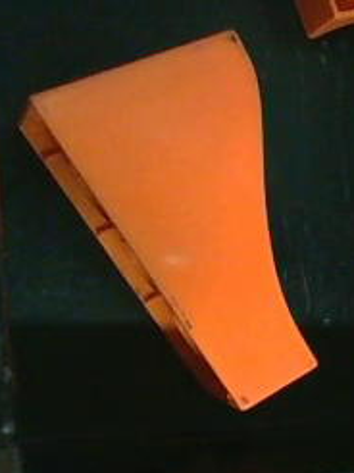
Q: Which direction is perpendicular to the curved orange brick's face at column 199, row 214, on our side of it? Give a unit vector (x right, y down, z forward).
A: (0.21, -0.04, -0.98)
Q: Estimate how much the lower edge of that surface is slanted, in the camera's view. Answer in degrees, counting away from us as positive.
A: -4
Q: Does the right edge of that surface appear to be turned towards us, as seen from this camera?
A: no
